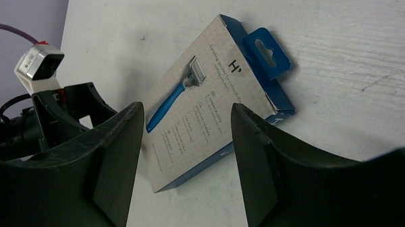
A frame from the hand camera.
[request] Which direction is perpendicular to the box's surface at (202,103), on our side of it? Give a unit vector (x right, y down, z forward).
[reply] x=-0.69, y=0.02, z=-0.72
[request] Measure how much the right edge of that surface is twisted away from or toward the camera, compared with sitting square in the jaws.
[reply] 47° toward the camera
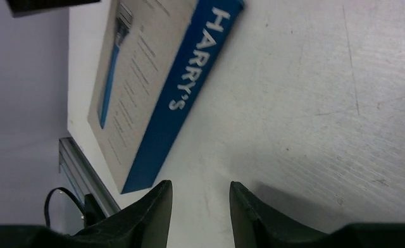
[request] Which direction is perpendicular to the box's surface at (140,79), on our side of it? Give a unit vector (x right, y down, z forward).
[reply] x=-0.73, y=0.05, z=-0.68
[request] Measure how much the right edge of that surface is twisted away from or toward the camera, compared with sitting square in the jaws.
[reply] 48° toward the camera
